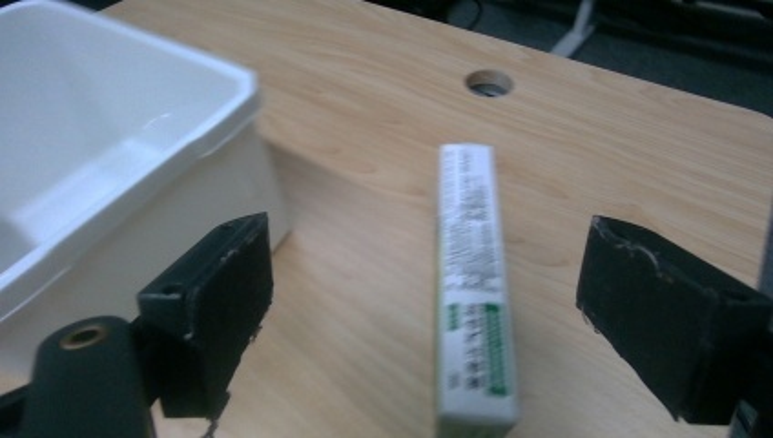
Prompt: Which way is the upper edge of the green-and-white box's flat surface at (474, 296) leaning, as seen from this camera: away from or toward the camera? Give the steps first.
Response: Normal (right, down, forward): x=-0.03, y=-0.60, z=-0.80
Result: away from the camera

